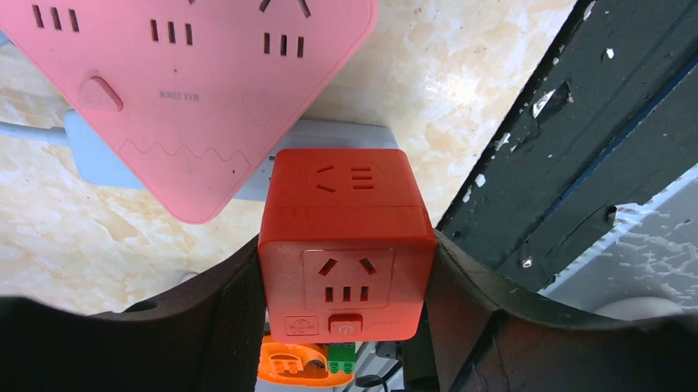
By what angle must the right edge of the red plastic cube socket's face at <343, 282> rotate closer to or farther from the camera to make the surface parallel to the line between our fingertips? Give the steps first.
Normal (right, down, forward): (0.07, 0.50, -0.86)
Line between the fingertips: (1.00, 0.00, 0.00)
Result: Turn it closer to the camera by 4°
